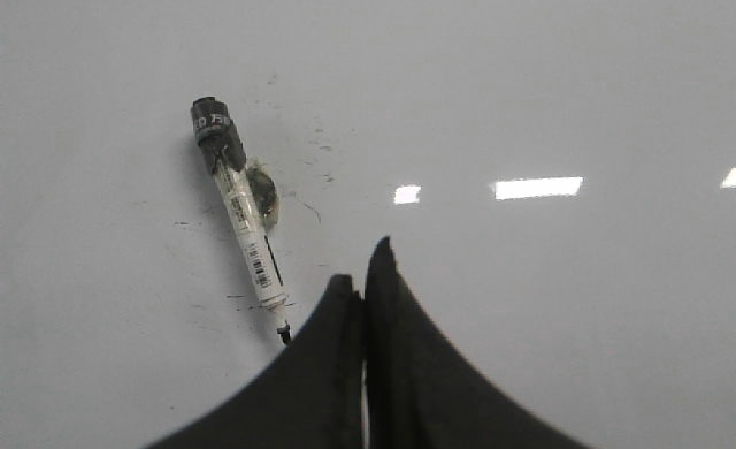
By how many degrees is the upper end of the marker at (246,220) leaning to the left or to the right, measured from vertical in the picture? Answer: left by 19 degrees
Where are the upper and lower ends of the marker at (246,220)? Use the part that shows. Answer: (203,97) and (289,342)
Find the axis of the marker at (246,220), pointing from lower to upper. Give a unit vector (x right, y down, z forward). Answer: (-0.33, -0.94, -0.04)
